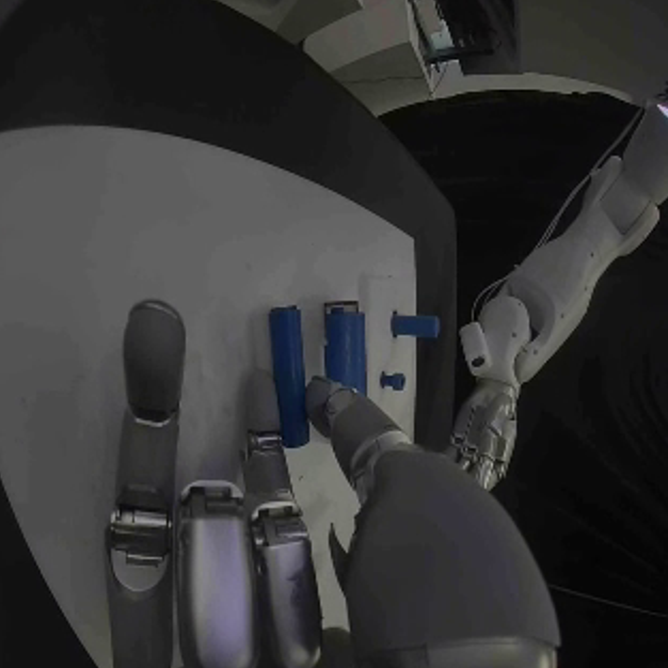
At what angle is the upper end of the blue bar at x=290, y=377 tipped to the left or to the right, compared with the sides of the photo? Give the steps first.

Ends: upper x=283, y=307; lower x=297, y=447
Result: to the left by 6°

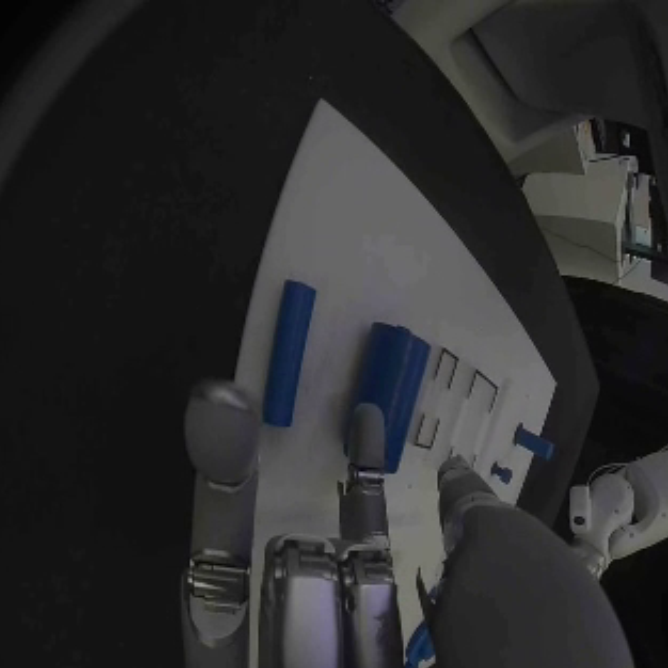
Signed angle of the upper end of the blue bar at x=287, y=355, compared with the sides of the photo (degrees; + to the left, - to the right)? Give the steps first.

Ends: upper x=302, y=283; lower x=274, y=426
Result: -11

